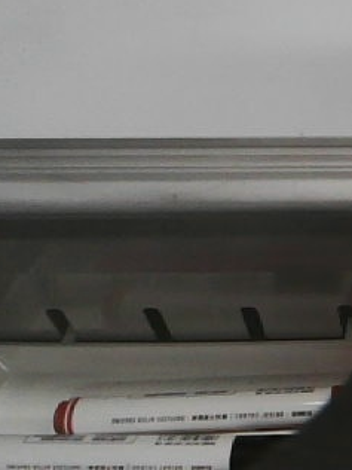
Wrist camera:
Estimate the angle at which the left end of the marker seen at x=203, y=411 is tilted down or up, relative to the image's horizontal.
Down by 2 degrees.
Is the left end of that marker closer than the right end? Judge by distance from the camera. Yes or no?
No.
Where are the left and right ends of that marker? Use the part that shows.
x=53, y=414 and x=338, y=407
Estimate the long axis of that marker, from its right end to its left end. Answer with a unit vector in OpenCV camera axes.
[-0.95, -0.02, 0.32]
